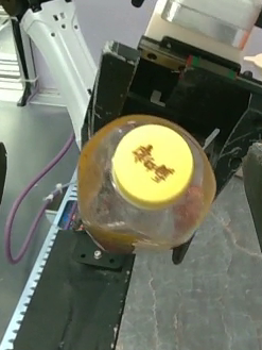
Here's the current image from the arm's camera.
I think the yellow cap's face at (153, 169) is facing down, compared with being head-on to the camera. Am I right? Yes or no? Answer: no
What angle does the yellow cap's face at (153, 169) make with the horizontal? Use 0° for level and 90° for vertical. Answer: 36 deg
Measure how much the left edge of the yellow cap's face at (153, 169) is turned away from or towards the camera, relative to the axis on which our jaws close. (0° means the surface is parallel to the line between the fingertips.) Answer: 0 deg
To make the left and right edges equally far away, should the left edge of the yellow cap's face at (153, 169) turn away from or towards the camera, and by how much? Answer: turn it away from the camera by 3 deg
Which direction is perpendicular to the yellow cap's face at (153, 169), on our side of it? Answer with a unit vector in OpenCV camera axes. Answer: [0.00, -0.14, -0.99]
